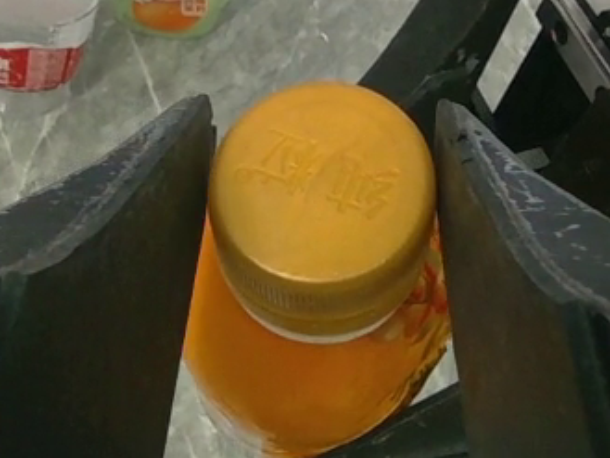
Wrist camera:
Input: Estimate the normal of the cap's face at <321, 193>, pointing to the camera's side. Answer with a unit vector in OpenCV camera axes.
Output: x=-0.03, y=-0.31, z=-0.95
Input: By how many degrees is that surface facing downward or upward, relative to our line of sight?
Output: Upward by 20°.
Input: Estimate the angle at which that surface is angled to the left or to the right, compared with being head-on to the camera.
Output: 0°.
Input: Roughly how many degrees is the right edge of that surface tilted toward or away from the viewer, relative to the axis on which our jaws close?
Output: Away from the viewer by 2°.
